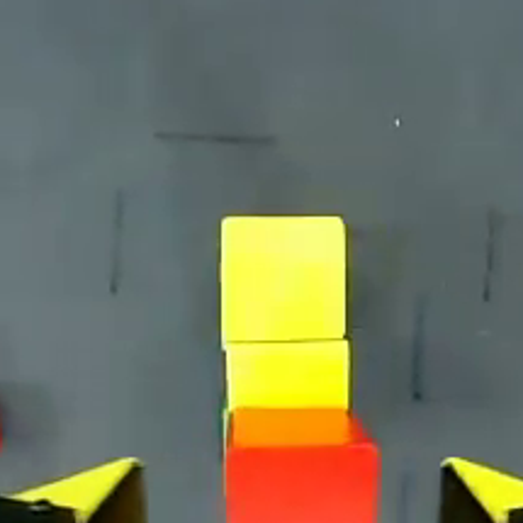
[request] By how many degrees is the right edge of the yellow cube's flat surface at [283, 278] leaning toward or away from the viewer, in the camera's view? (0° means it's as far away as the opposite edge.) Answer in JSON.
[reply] {"direction": "away", "degrees": 3}
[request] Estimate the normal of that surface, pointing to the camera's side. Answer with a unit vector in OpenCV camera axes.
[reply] (0.01, -0.02, -1.00)
